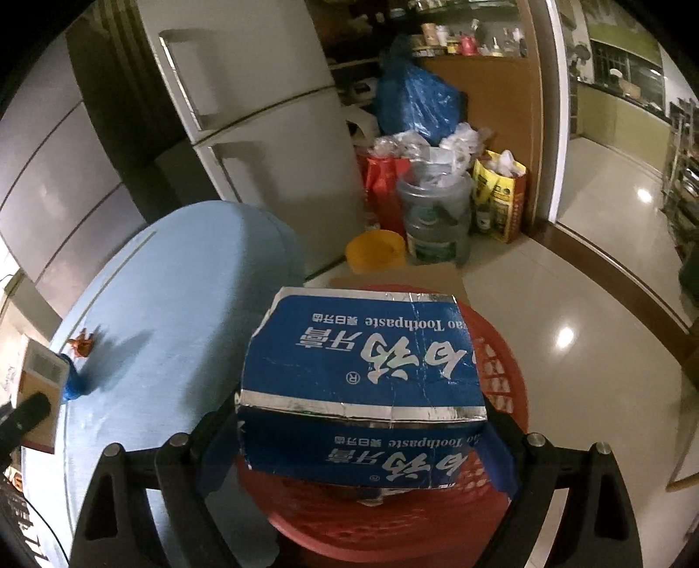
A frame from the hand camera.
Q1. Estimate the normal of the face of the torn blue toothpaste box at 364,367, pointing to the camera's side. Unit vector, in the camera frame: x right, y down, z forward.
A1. (0.00, -0.73, -0.68)

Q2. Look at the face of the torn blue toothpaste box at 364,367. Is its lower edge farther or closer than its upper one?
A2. Closer

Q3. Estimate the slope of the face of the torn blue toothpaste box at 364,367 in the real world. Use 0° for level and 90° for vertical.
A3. 15 degrees

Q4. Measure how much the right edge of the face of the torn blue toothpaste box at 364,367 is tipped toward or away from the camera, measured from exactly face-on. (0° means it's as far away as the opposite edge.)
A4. Away by 3 degrees

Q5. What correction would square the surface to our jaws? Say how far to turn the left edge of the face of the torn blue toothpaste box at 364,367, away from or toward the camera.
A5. 0 degrees

